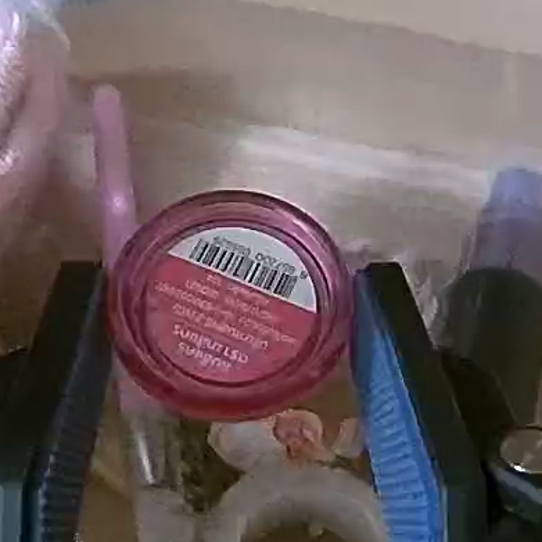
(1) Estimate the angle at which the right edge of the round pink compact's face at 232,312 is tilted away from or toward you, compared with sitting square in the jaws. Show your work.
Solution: Normal (right, down, forward): [-0.01, -0.40, -0.92]
Line between the fingertips: [1.00, 0.00, 0.06]
Result: toward me by 3°
